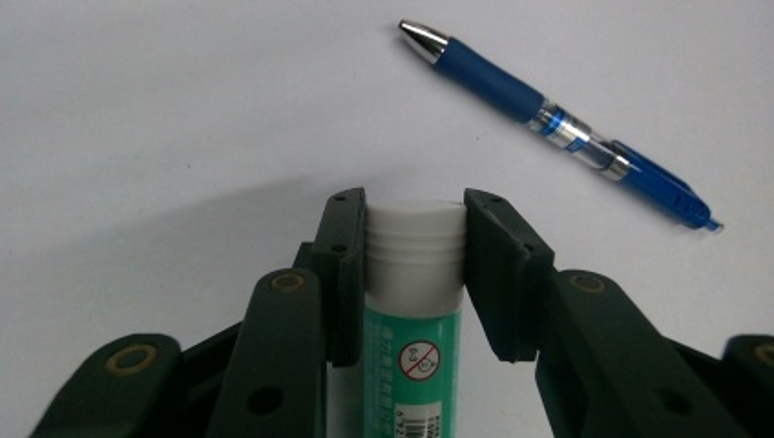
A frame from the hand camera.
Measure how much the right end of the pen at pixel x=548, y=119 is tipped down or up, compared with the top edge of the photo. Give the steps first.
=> Ends: right x=723, y=228; left x=398, y=26
Result: 32° down.
